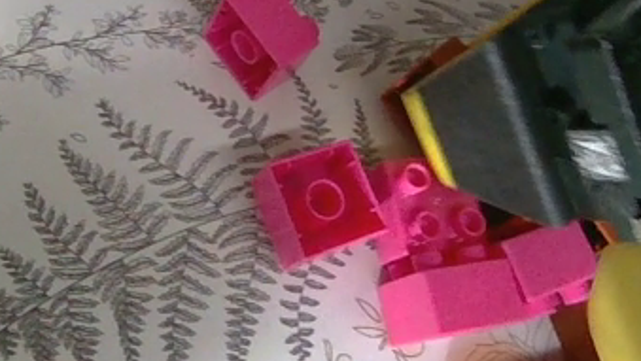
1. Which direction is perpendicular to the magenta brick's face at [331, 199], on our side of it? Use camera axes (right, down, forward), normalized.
x=0.29, y=-0.35, z=-0.89
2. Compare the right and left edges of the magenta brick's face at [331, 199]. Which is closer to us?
The left edge
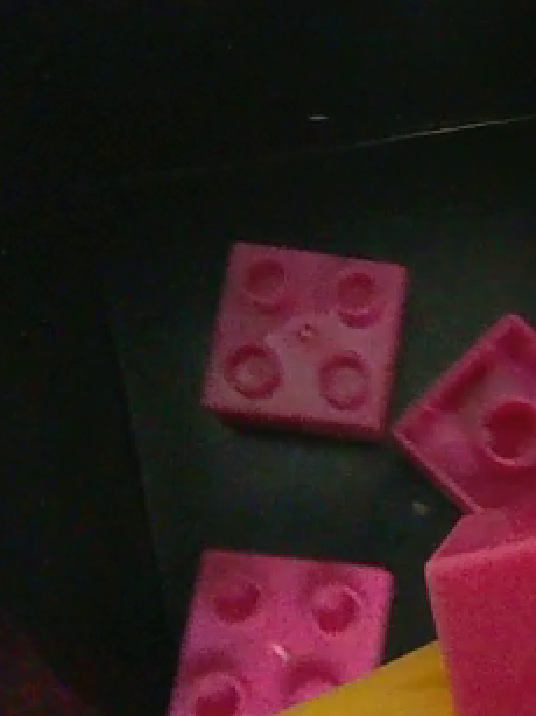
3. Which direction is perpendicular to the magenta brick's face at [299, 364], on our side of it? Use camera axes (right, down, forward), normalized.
x=-0.15, y=-0.15, z=-0.98
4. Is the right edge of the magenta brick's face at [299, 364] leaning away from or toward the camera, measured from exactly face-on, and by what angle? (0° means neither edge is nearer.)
7 degrees toward the camera
